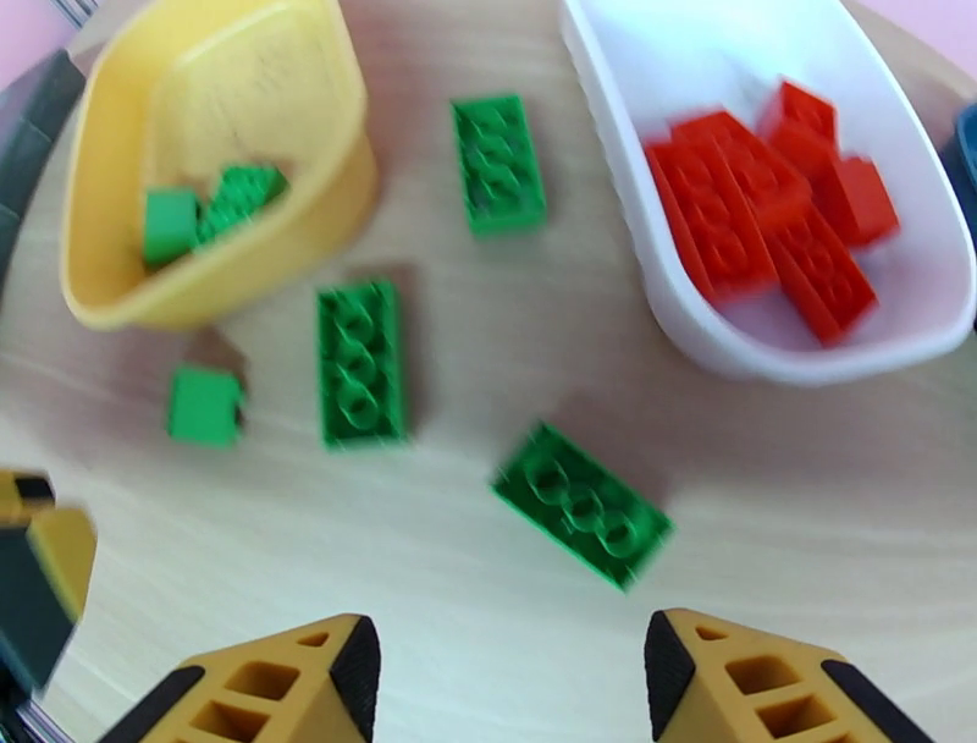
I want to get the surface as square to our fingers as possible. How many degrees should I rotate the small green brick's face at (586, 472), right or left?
Turn it 6° right
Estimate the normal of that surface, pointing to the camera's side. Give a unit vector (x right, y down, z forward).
x=-0.12, y=-0.15, z=-0.98
